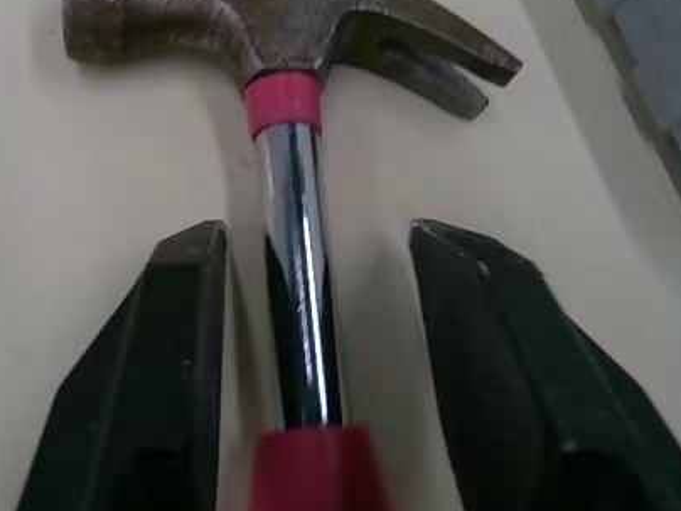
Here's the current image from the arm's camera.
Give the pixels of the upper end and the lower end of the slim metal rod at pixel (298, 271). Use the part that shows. (282, 124) and (314, 426)
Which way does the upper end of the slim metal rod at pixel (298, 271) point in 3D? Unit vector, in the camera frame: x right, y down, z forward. x=-0.12, y=-0.96, z=0.24
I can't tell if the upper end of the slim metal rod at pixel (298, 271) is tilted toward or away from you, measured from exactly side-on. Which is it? away from me
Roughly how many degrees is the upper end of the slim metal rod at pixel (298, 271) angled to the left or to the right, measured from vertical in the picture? 6° to the left
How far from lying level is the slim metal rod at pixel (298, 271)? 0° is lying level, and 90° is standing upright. 2°
